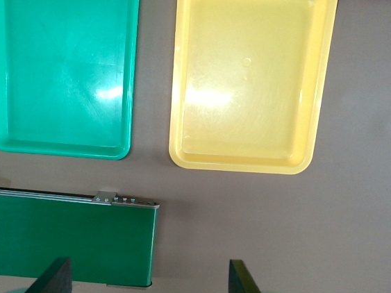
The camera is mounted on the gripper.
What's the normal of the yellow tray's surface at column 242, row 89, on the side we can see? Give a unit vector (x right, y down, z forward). x=0.10, y=0.10, z=-0.99
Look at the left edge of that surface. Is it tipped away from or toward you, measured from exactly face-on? toward me
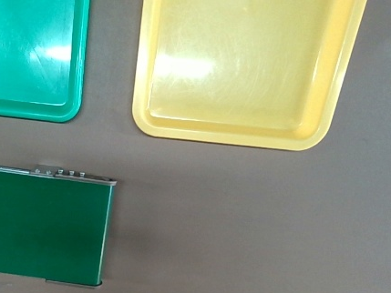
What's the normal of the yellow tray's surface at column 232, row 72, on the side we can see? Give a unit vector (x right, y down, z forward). x=0.19, y=0.12, z=-0.97
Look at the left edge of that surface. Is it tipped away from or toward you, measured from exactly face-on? toward me
